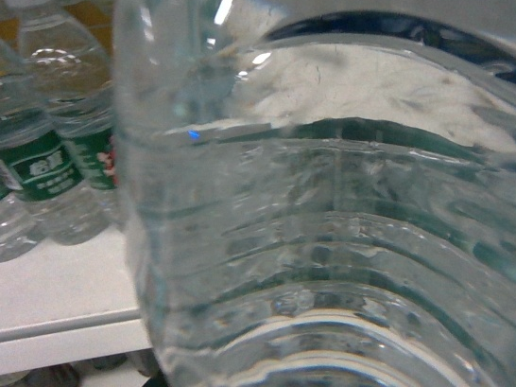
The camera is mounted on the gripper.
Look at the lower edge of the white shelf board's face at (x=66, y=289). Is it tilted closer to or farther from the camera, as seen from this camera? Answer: closer
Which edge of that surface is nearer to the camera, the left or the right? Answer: right
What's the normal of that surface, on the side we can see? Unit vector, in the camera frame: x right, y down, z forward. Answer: (-0.20, -0.75, -0.63)
